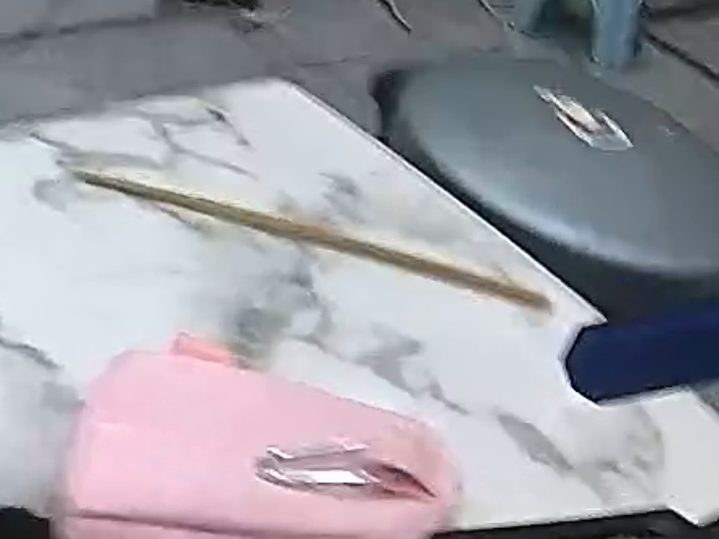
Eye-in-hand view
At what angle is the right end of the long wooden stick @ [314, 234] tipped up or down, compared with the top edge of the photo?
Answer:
down by 15°
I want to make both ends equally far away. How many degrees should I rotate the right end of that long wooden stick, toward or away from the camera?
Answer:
0°
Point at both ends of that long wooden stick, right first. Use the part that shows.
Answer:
[551, 303] and [72, 171]
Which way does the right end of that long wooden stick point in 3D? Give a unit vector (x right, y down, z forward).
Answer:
x=0.96, y=0.26, z=0.05
